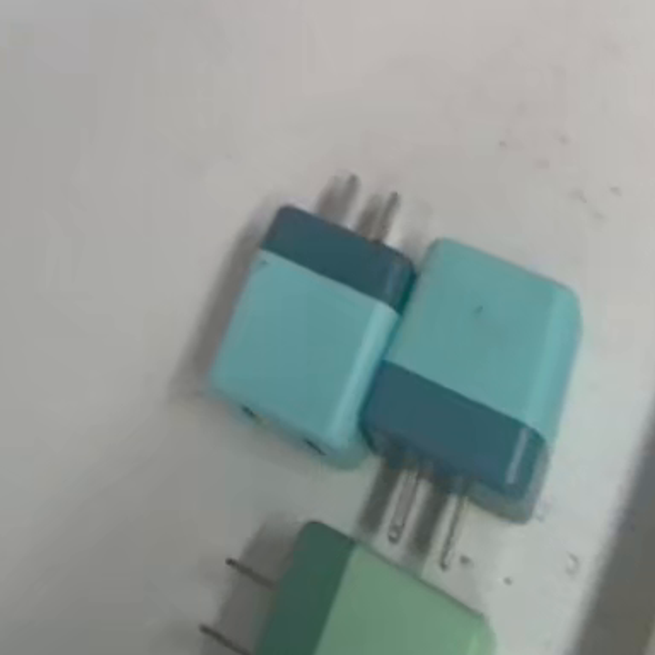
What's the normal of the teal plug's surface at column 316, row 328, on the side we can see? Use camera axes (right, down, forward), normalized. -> (-0.22, -0.27, -0.94)
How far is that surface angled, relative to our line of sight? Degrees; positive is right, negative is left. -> -14
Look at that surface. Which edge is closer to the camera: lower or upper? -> lower
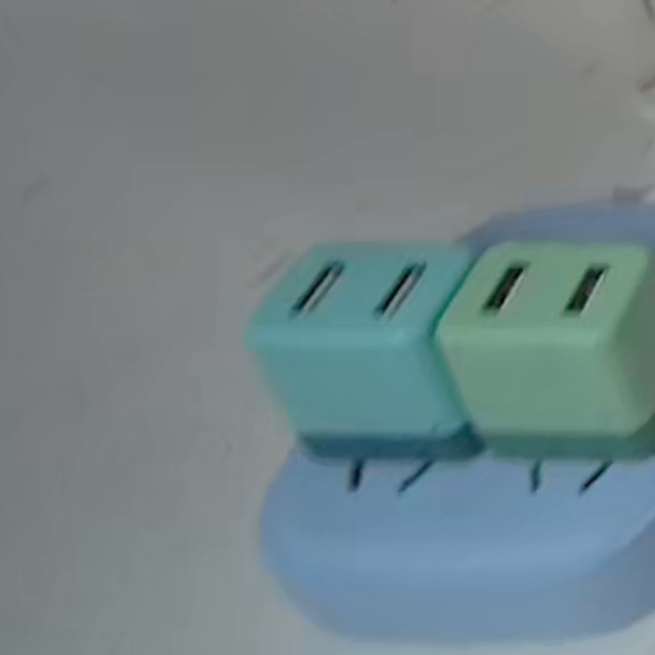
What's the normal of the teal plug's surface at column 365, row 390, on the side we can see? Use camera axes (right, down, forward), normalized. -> (-0.46, 0.74, -0.49)
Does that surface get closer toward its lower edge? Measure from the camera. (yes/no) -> no
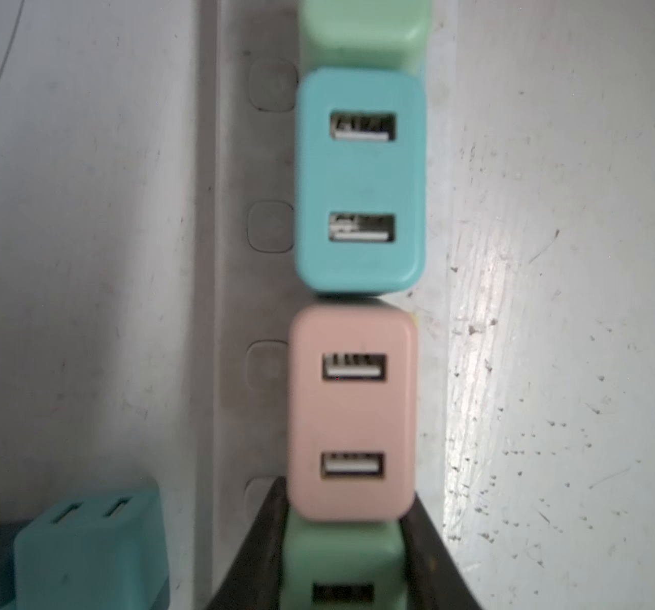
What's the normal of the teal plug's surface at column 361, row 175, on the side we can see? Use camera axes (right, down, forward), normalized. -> (-0.01, -0.04, -1.00)
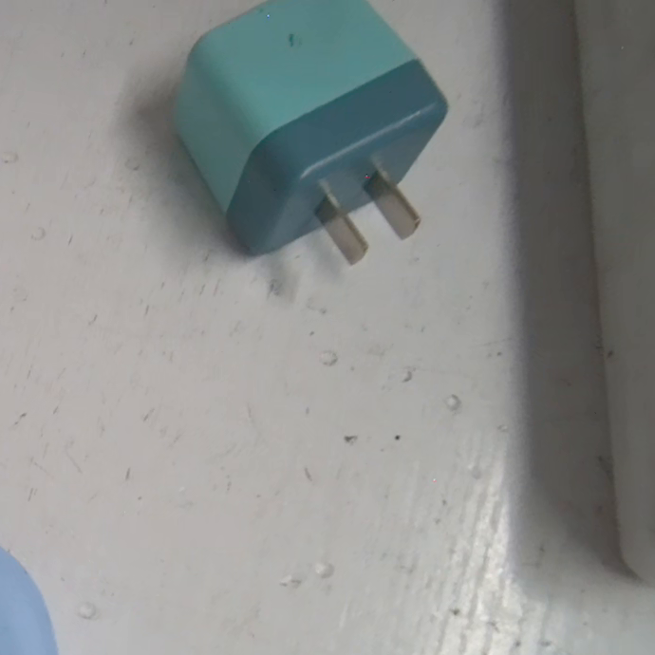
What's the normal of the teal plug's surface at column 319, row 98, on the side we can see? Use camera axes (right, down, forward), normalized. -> (0.35, -0.48, -0.81)
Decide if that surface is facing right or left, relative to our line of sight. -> right
